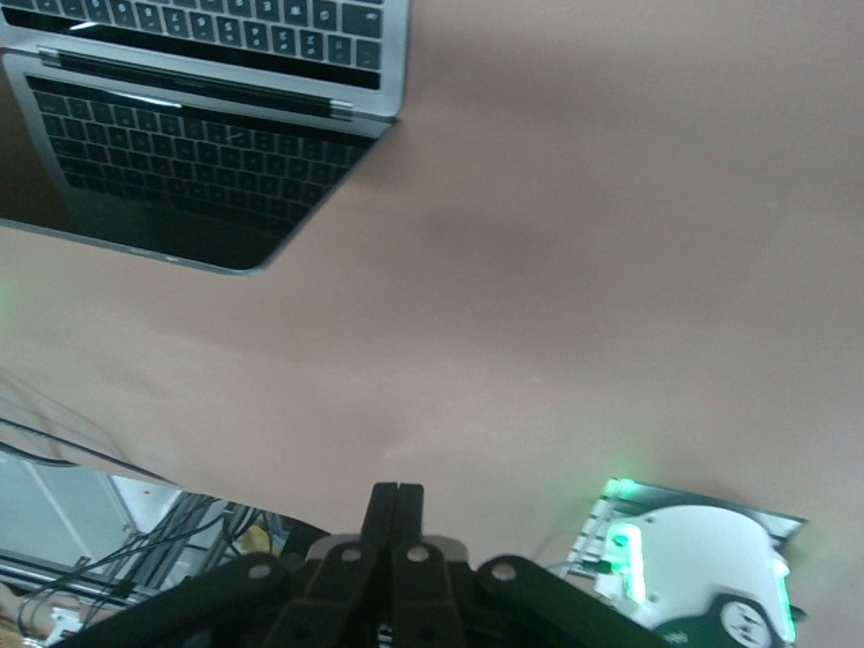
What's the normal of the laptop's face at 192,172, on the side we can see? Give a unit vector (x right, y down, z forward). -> (0.10, -0.81, -0.58)
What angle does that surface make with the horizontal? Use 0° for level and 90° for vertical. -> 86 degrees
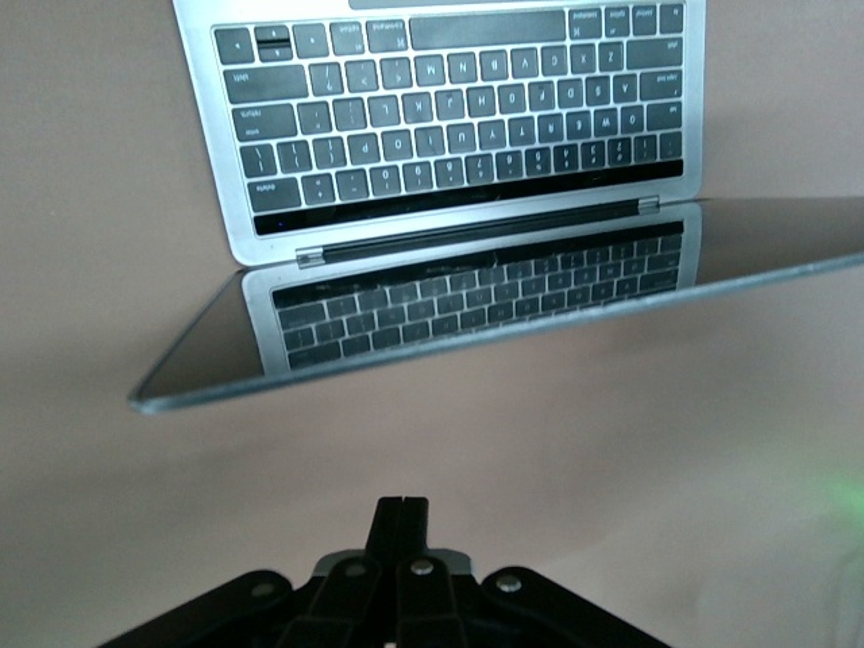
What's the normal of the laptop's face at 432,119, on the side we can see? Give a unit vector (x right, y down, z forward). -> (0.26, 0.25, -0.93)
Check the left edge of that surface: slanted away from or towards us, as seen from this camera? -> Towards
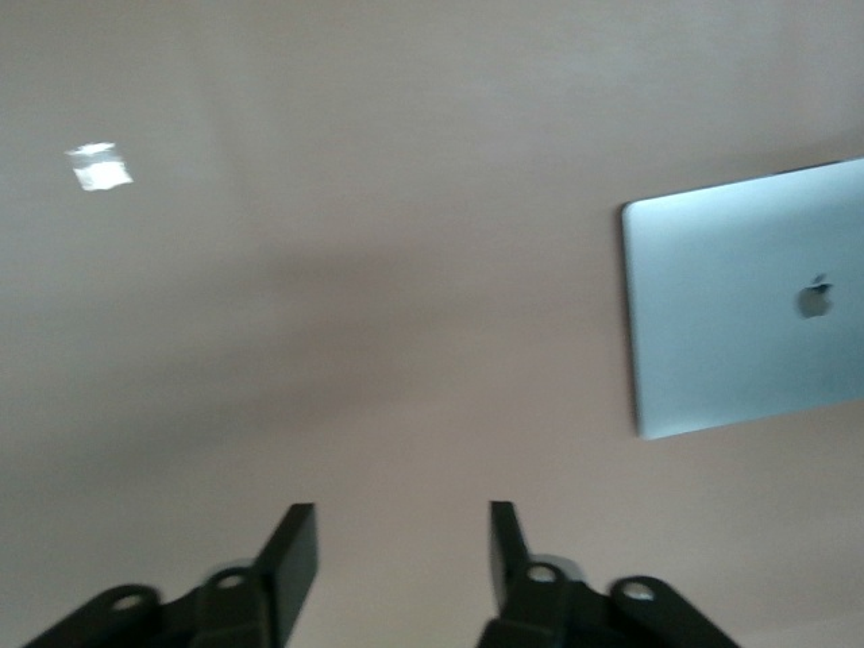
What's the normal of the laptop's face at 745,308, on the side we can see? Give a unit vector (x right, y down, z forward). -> (0.06, 0.28, -0.96)
